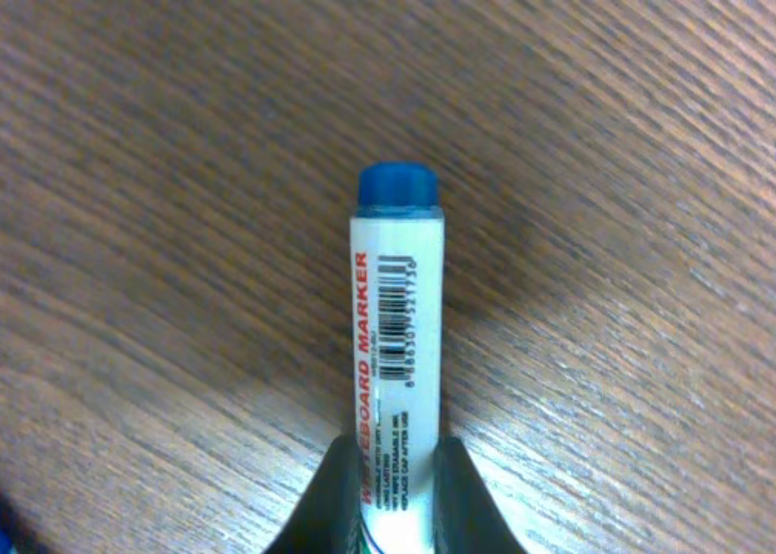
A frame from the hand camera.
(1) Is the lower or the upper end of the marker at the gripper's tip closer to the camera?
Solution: the upper end
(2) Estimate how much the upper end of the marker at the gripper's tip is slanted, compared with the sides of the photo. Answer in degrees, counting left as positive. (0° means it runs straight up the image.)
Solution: 1
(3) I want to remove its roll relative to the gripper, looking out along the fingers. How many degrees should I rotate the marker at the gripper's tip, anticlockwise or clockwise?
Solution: turn it 1° clockwise
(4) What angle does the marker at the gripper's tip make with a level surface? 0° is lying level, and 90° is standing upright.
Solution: 8°
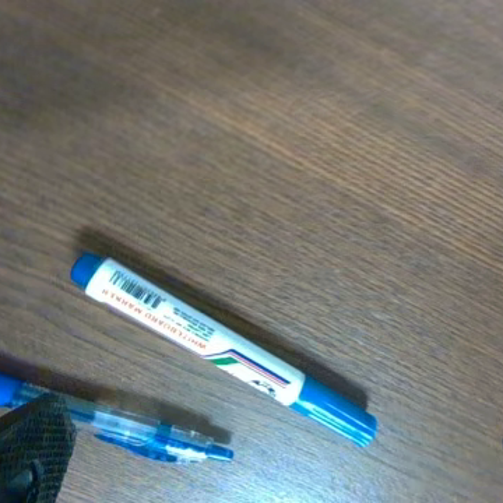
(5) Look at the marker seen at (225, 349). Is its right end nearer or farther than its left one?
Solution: farther
